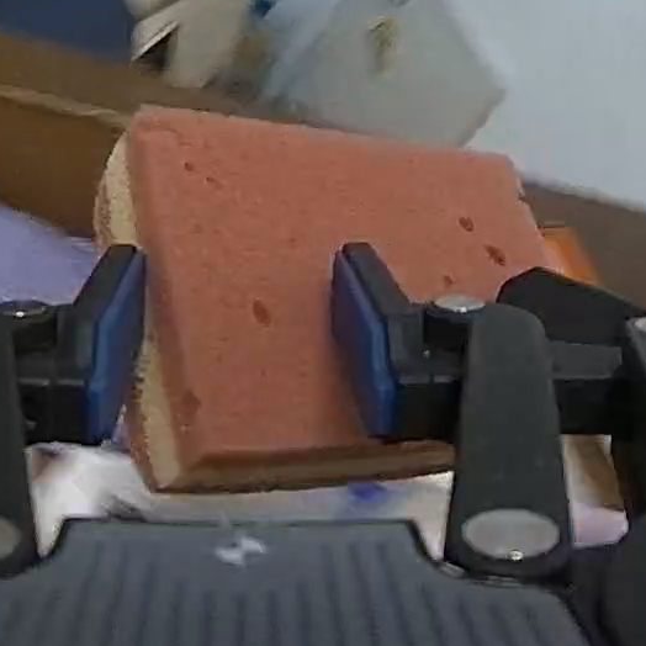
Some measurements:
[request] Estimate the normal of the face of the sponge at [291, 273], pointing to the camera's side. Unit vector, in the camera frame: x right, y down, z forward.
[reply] [0.50, -0.46, -0.73]
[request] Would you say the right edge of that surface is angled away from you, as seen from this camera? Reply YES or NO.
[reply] YES
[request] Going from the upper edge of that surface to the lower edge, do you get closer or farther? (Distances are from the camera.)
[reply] Closer.
